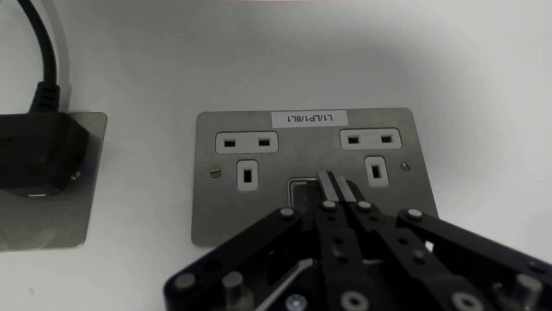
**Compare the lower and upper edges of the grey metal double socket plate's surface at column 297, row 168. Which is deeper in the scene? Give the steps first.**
Normal (right, down, forward): [0.04, -0.36, -0.93]
Result: upper

